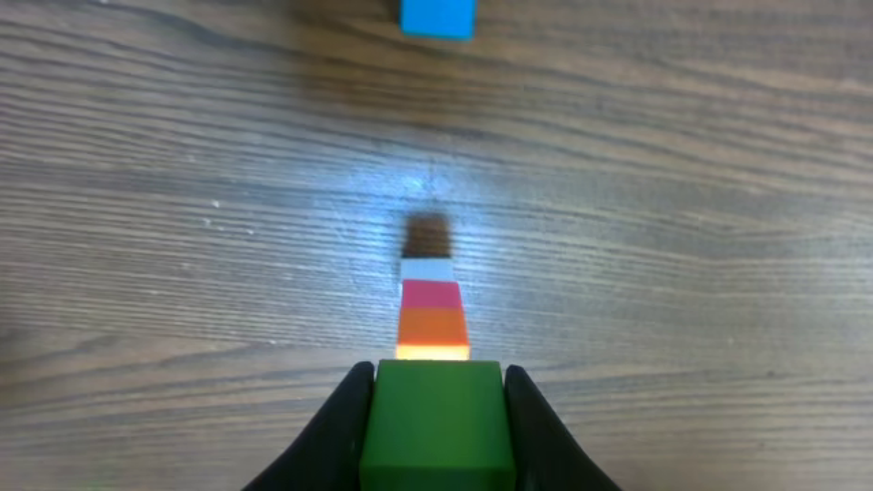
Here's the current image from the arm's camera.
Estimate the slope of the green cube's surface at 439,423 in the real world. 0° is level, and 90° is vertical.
84 degrees
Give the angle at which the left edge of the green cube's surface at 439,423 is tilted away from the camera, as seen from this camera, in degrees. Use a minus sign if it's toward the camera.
-3
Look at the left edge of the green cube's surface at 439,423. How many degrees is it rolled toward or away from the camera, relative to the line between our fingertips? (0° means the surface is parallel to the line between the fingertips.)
1 degree toward the camera
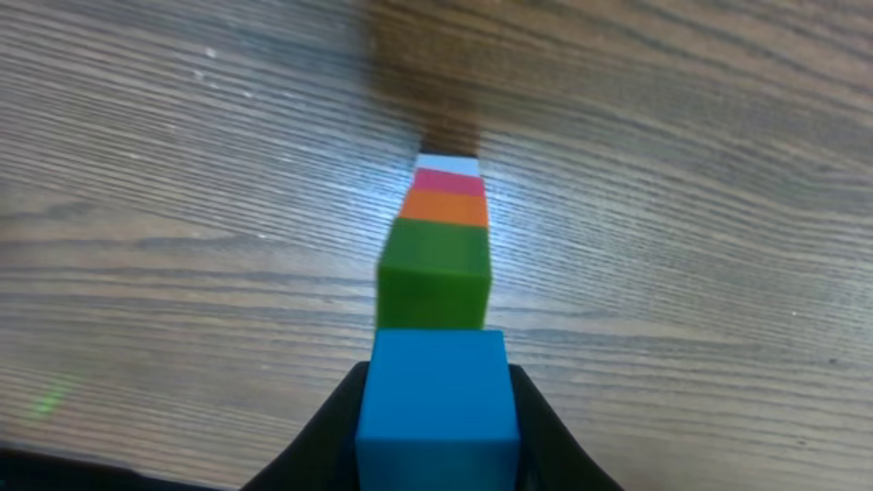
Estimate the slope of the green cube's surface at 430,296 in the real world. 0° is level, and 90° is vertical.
3 degrees
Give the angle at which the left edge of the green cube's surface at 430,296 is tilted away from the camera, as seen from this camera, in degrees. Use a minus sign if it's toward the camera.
3
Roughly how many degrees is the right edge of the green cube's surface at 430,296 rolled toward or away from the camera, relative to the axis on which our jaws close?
1 degree toward the camera
